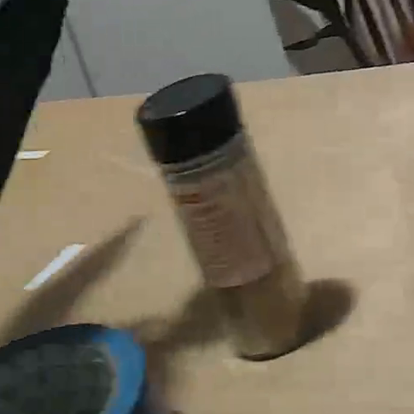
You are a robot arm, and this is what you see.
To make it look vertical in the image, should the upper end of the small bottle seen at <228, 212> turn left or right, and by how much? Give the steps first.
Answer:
Ends: upper <179, 80>; lower <283, 352>
Result: turn it right by 21°
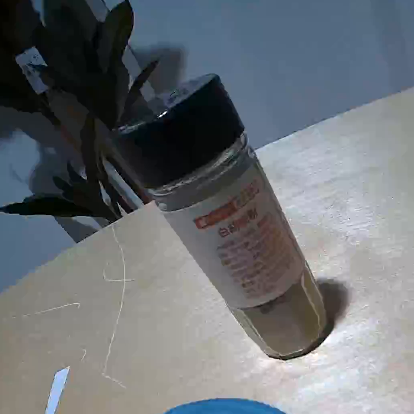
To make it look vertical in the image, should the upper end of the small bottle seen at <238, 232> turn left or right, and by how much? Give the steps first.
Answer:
Ends: upper <161, 95>; lower <305, 352>
Result: turn it right by 29°
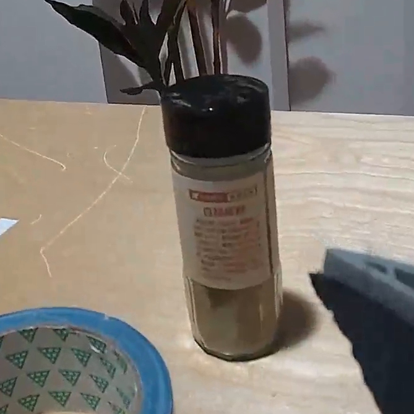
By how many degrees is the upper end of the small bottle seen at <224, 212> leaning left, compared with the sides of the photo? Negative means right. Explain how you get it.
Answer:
Ends: upper <213, 74>; lower <236, 358>
Result: 5
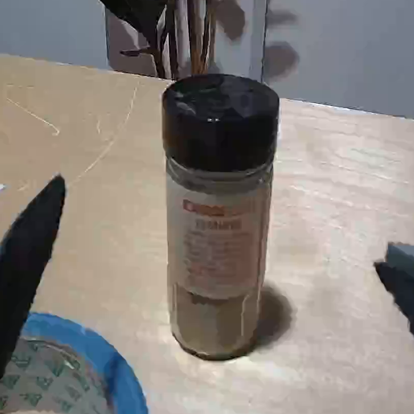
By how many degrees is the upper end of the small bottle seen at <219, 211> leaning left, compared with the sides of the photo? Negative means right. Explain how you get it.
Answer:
Ends: upper <223, 75>; lower <213, 358>
Result: -2
